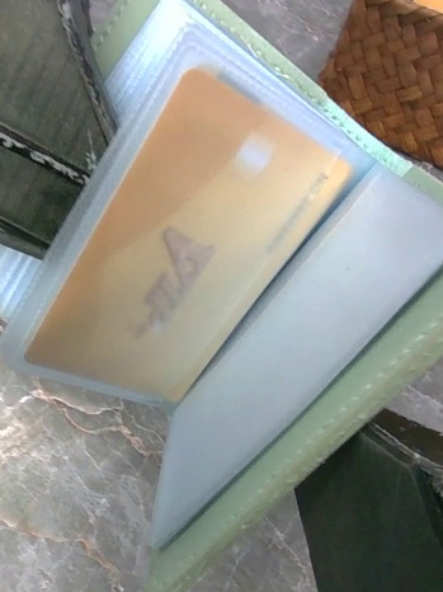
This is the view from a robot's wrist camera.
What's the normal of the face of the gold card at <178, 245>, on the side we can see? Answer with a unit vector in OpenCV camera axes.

x=0.36, y=0.50, z=-0.79

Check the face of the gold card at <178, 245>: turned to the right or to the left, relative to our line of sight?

right

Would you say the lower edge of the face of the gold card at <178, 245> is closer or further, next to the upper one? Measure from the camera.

further

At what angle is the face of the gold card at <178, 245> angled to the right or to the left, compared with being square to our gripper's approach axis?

right by 14°

